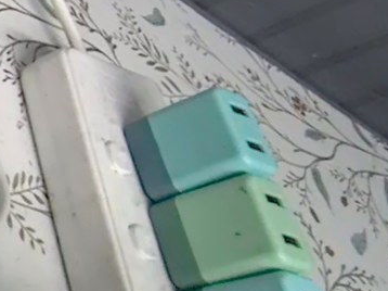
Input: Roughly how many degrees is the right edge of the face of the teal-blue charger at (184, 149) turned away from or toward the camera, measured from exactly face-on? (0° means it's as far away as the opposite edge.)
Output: toward the camera by 31 deg
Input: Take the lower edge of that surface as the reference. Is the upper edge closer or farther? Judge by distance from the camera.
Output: farther
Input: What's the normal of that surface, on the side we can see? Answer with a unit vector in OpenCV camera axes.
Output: x=-0.50, y=-0.20, z=-0.84
